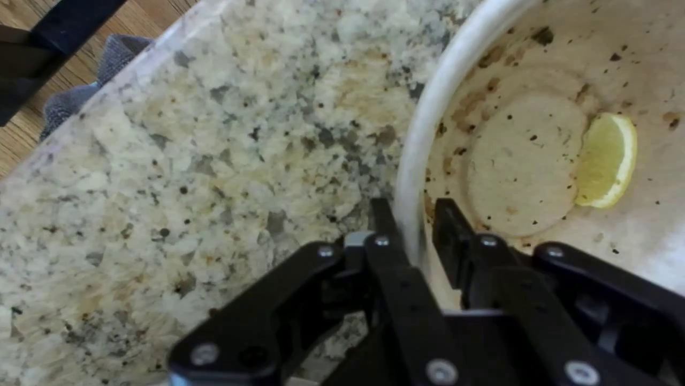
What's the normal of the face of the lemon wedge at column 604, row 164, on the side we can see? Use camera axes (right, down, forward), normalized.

x=-0.81, y=0.15, z=-0.57

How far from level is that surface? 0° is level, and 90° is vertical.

68 degrees

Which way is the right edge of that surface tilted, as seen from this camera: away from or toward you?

Toward me

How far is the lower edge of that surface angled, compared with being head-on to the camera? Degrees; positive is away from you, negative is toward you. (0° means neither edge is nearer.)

6

